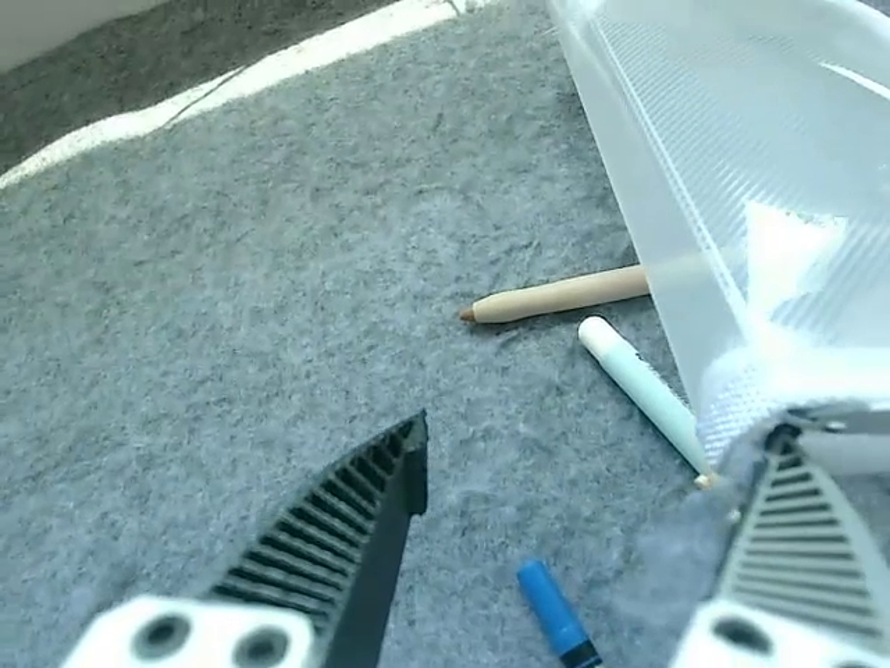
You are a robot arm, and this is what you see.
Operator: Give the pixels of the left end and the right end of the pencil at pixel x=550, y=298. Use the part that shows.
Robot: x=460, y=316 and x=646, y=279
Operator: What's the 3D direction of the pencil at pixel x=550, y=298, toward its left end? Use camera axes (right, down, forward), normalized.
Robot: [-0.97, 0.19, 0.18]
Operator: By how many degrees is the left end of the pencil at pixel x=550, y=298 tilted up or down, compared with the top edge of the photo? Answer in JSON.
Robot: {"direction": "down", "degrees": 11}
